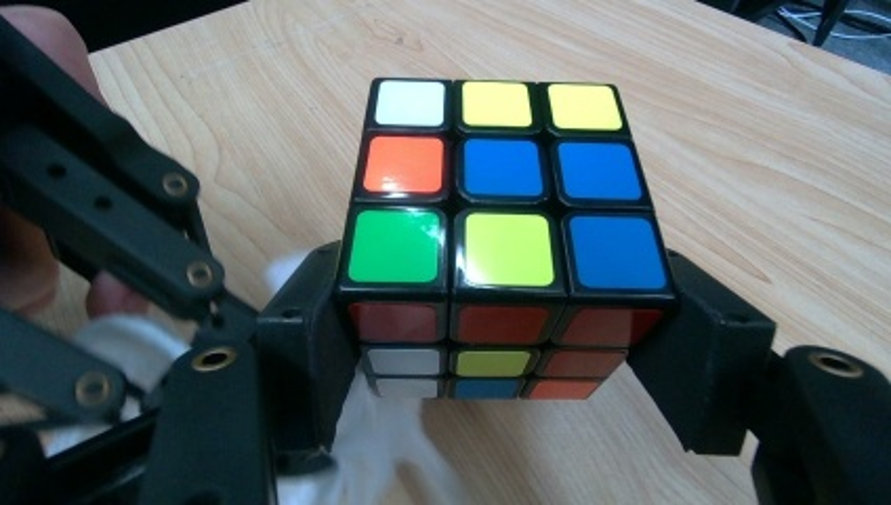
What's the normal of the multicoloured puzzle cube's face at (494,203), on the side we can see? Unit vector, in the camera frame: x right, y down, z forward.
(0.02, -0.53, -0.85)
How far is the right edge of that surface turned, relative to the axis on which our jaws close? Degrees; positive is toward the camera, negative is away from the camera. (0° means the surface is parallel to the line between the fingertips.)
-1
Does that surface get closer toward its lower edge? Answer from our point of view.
yes
